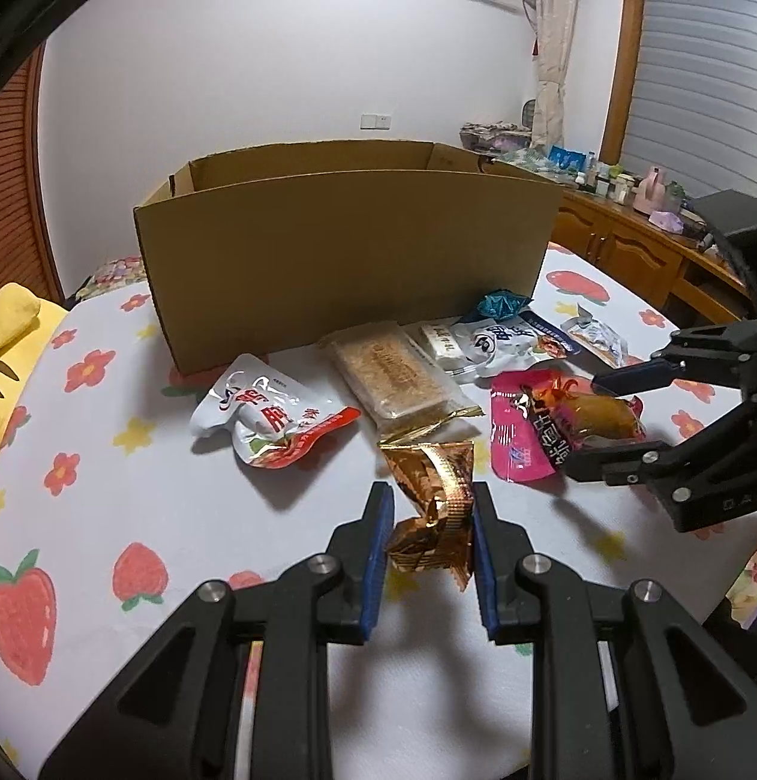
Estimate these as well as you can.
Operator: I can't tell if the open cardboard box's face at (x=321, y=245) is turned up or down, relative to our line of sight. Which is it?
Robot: Down.
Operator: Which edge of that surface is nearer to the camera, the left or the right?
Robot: The left edge.
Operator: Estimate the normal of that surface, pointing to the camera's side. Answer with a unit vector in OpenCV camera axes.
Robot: (0.36, 0.68, -0.64)
